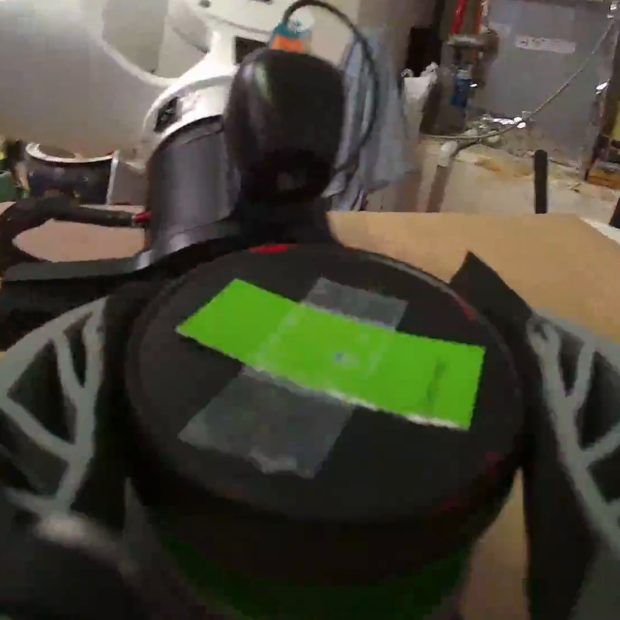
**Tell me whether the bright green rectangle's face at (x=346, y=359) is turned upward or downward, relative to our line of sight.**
upward

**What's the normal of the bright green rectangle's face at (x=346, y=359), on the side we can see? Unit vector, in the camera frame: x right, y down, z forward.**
x=0.06, y=-0.78, z=-0.62

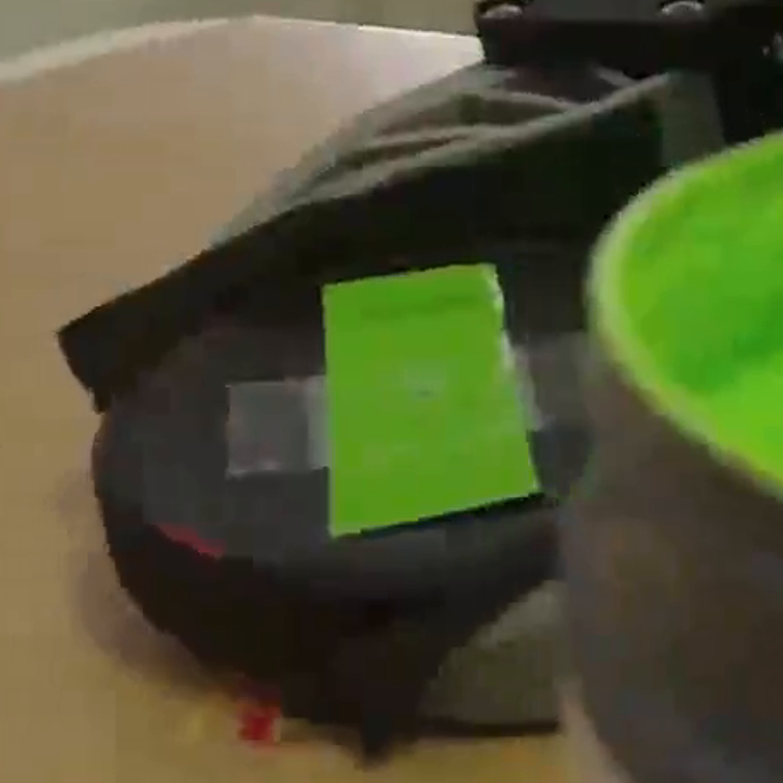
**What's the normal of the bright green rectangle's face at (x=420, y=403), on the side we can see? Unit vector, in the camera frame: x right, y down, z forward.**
x=-0.17, y=-0.84, z=-0.51

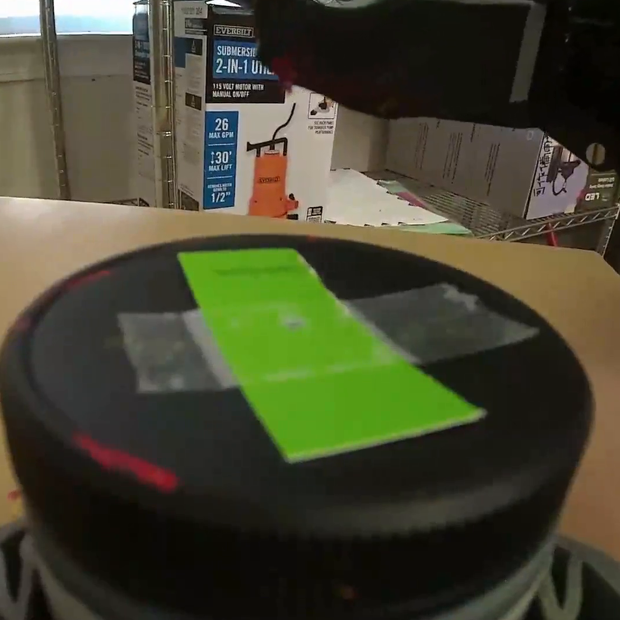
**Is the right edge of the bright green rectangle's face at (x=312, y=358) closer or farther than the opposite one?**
farther

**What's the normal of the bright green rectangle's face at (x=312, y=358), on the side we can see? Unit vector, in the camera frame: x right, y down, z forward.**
x=0.09, y=-0.88, z=-0.47

